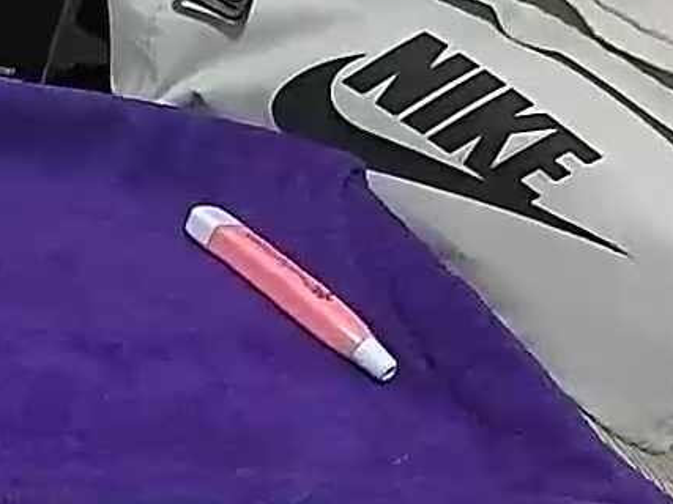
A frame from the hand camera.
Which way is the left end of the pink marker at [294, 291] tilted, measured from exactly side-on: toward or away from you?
away from me
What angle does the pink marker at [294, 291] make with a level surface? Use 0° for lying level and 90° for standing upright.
0 degrees
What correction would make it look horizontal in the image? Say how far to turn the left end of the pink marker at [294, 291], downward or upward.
turn it downward by 39 degrees
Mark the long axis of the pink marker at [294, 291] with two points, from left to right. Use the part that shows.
[190, 213] and [393, 375]
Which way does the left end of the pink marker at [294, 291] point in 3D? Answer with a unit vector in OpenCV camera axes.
(-0.72, -0.56, 0.41)
